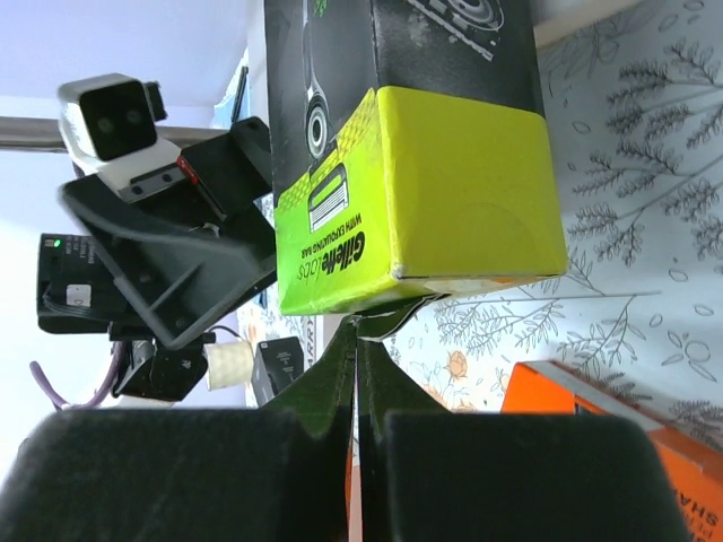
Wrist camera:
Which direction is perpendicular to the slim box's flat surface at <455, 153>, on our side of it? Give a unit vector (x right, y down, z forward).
(0.31, -0.20, -0.93)
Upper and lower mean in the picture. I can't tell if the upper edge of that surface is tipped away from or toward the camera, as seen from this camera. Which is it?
Away from the camera
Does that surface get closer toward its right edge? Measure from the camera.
Nope
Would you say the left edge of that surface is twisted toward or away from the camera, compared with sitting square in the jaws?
Toward the camera
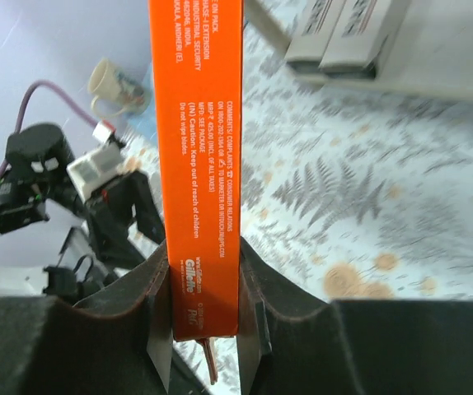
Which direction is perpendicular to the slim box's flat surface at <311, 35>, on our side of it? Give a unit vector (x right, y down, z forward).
(-0.62, -0.26, -0.74)
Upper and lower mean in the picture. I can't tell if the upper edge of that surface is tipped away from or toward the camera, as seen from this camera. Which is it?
Away from the camera
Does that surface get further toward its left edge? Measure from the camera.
Yep
